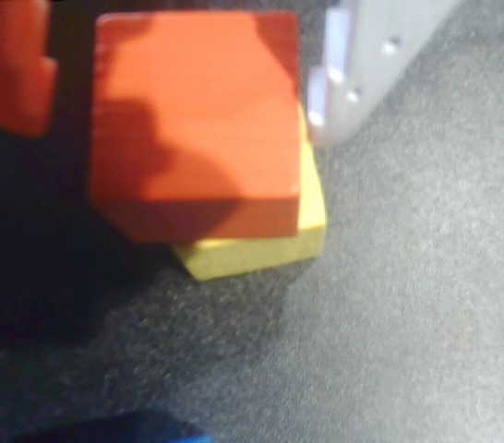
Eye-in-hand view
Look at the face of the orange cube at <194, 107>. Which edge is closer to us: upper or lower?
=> lower
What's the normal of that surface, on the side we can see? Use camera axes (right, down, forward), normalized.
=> [-0.04, -0.18, -0.98]
